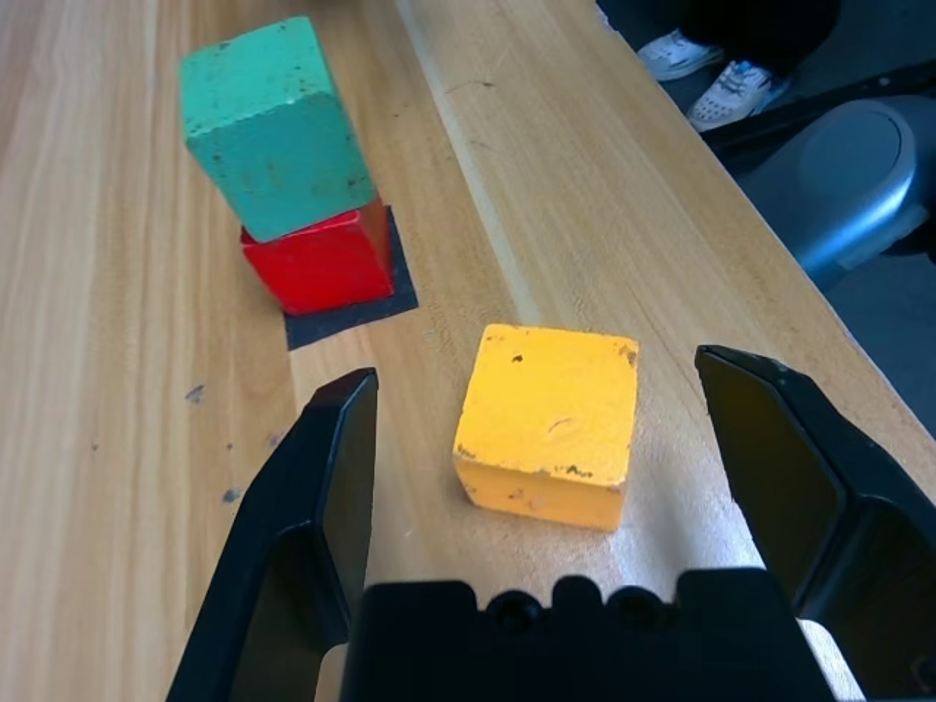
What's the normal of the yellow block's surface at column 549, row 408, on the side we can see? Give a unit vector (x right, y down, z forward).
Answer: (-0.16, -0.48, -0.86)
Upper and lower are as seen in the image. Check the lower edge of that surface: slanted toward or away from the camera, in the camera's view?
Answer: toward the camera
